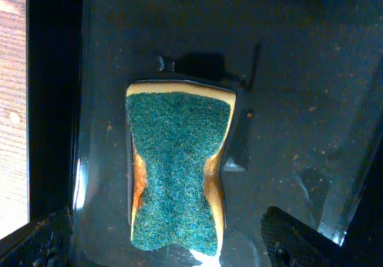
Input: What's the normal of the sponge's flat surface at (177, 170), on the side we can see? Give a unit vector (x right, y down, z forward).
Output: [0.04, 0.22, -0.97]
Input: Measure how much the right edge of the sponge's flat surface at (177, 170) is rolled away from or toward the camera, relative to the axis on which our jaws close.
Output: Toward by 3 degrees
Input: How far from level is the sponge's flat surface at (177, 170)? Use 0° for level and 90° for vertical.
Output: 4 degrees
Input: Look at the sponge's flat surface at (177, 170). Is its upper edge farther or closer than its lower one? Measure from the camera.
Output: Closer
